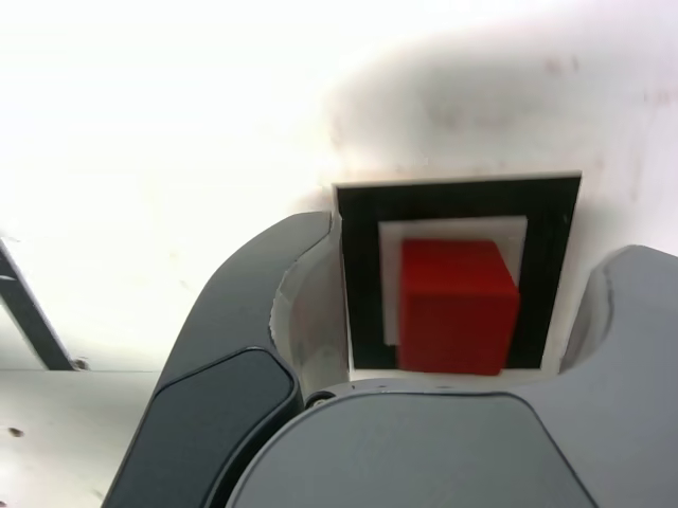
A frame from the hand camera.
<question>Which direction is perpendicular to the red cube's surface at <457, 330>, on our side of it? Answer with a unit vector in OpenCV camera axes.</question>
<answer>(-0.10, 0.52, -0.85)</answer>
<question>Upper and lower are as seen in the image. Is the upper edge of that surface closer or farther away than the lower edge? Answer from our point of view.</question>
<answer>closer</answer>
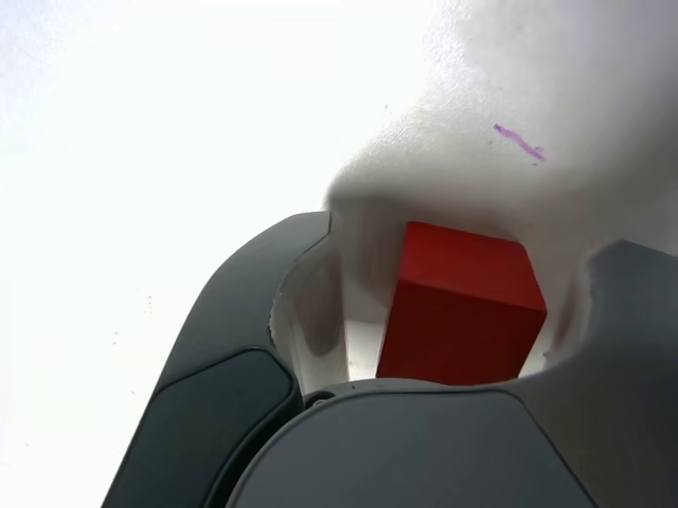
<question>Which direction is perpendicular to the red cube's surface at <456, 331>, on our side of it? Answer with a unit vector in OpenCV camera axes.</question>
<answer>(-0.20, 0.38, -0.90)</answer>
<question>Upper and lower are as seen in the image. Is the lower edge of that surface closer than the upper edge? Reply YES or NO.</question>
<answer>NO</answer>
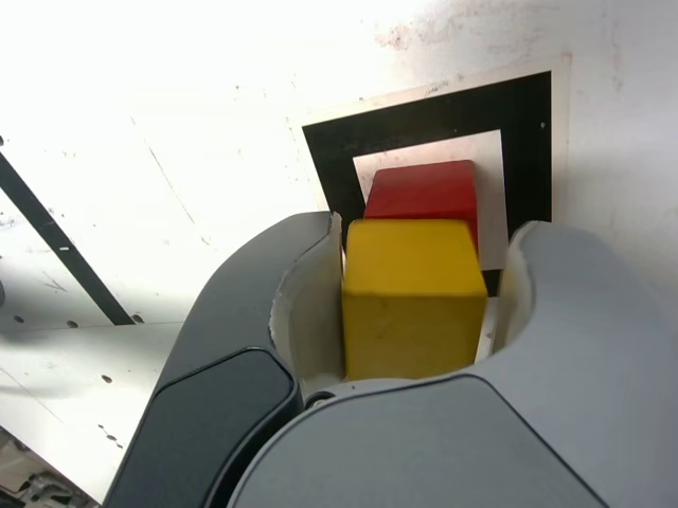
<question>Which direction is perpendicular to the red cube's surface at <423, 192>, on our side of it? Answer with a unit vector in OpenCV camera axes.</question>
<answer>(-0.18, -0.82, -0.55)</answer>
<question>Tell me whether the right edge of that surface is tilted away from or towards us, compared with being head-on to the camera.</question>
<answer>towards us</answer>
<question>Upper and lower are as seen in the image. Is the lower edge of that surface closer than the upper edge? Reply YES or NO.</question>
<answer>YES</answer>
